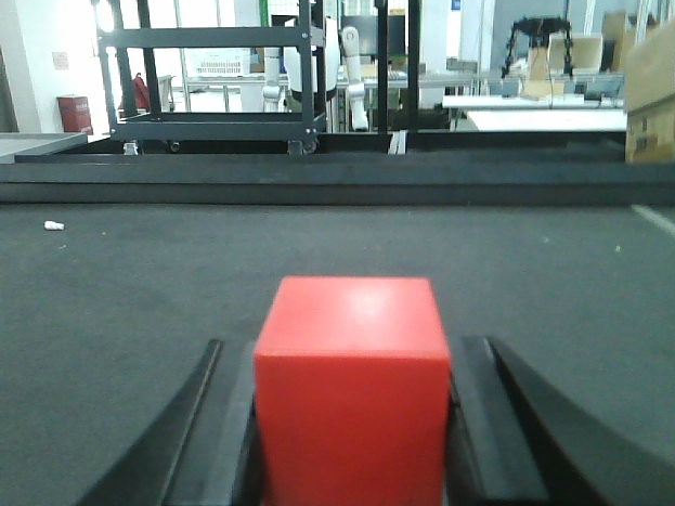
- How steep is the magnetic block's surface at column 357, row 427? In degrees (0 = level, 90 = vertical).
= 89 deg
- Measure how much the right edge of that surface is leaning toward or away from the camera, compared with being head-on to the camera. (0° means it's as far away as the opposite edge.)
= Away by 4 deg
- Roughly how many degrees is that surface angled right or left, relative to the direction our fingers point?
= Right by 1 deg
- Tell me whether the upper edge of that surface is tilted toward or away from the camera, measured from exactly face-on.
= Toward
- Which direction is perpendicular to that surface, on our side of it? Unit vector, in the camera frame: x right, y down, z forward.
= [0.02, 0.38, -0.92]
